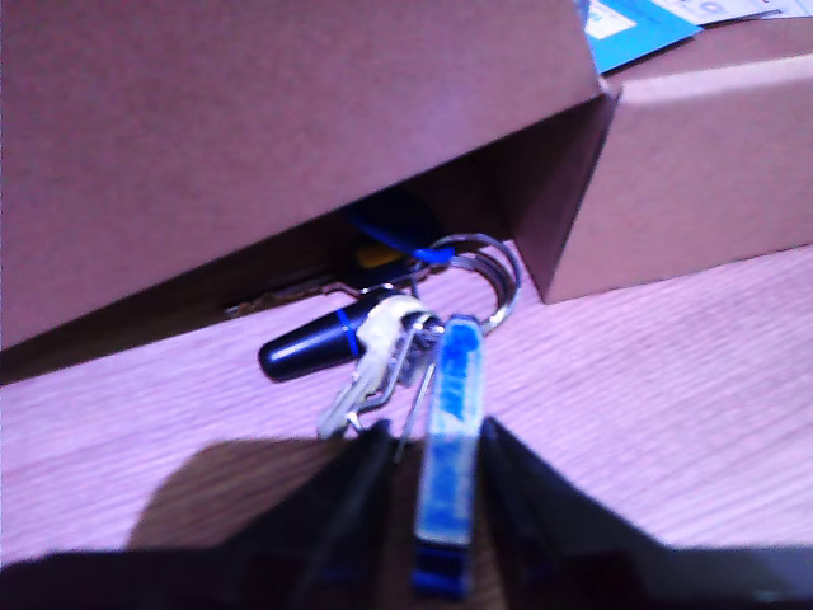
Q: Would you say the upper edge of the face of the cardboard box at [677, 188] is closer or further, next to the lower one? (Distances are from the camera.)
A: closer
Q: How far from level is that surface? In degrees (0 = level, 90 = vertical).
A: 89°
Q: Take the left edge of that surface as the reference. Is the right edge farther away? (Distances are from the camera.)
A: yes
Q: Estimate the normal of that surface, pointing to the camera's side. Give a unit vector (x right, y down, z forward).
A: x=0.25, y=0.81, z=-0.53
